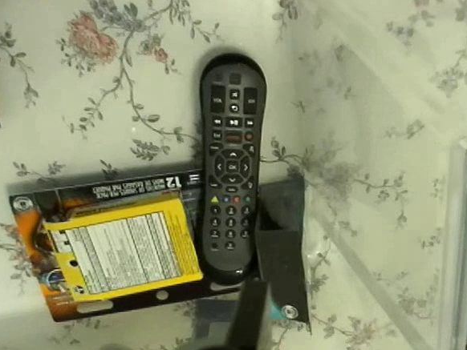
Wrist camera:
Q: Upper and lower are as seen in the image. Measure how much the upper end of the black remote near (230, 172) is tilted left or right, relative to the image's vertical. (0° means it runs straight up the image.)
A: Right by 3°.
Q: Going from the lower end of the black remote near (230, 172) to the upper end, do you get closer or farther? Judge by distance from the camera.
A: Closer.
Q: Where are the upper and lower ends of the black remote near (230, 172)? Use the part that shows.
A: (235, 54) and (224, 285)
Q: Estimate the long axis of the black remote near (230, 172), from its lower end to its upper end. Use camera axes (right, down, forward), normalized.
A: (0.05, -0.95, -0.30)
